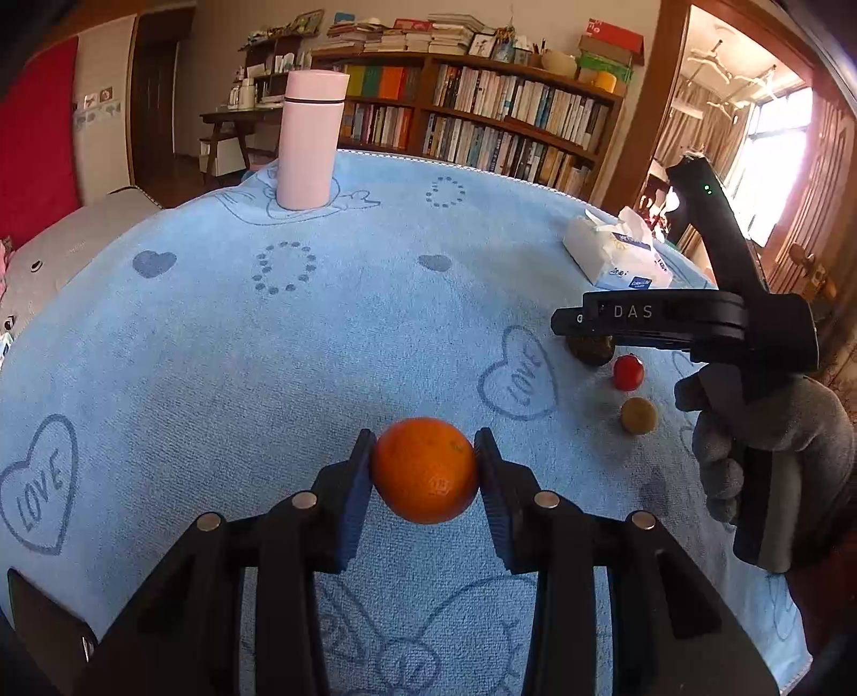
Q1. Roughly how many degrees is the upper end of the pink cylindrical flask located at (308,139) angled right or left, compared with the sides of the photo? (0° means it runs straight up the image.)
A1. right by 8 degrees

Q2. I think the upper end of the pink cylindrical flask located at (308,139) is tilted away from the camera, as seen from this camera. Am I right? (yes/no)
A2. no

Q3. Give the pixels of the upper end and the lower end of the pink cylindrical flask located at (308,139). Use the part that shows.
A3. (321,69) and (300,210)

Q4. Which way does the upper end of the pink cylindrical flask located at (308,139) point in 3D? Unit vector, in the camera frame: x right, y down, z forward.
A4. [0.28, -0.65, -0.71]

